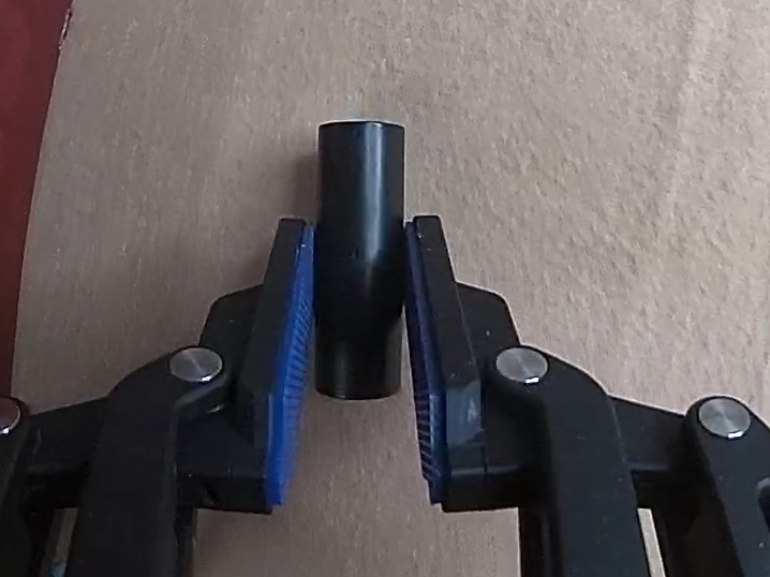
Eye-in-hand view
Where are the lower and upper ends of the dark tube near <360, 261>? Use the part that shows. <356, 399> and <363, 121>
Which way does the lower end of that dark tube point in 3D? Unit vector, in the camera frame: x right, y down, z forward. x=-0.02, y=0.99, z=0.14
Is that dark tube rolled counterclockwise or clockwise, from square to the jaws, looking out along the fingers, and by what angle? Clockwise by 1°.
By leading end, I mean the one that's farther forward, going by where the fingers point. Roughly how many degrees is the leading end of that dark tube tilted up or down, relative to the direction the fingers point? Up by 64°.
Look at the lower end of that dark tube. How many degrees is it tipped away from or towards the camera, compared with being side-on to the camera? Away by 6°.
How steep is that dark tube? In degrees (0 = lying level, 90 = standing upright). 4°.
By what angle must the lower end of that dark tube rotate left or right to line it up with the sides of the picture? Turn it right by 1°.
